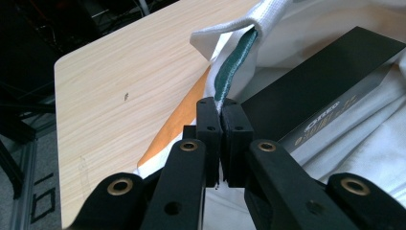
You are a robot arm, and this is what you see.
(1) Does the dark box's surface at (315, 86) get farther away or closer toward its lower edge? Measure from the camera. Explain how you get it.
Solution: Normal (right, down, forward): (-0.19, -0.56, -0.81)
Result: Closer.
